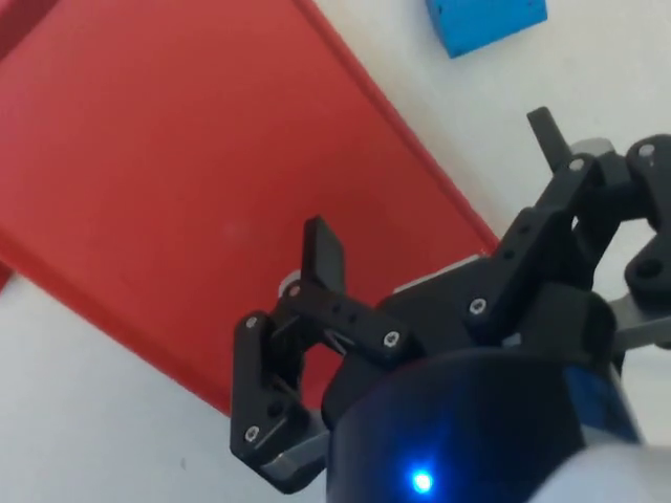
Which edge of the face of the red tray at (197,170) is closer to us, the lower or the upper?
the upper edge

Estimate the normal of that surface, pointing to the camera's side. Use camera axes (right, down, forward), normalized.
(0.05, 0.57, -0.82)

